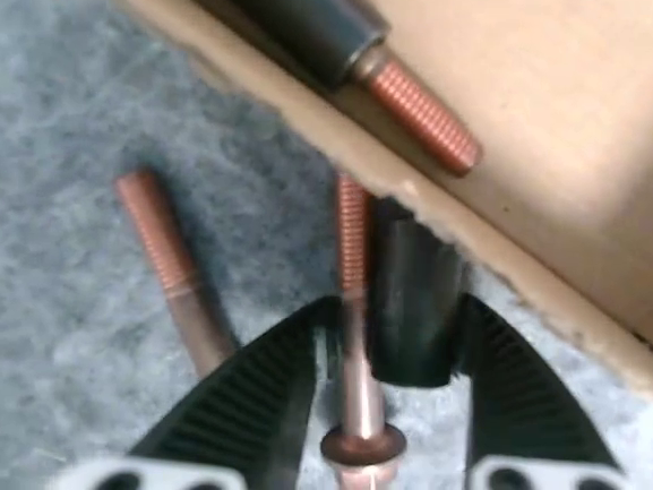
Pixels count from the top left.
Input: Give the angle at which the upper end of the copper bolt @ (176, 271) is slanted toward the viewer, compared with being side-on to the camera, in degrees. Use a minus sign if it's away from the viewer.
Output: 6
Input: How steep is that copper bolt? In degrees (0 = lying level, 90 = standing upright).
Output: 1°.
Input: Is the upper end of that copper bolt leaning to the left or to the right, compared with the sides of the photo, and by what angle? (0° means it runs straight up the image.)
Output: To the left by 24°.
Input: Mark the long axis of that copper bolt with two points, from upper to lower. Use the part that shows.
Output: (132, 172) and (218, 369)
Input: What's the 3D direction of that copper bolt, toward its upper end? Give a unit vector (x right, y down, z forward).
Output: x=-0.36, y=-0.92, z=-0.16
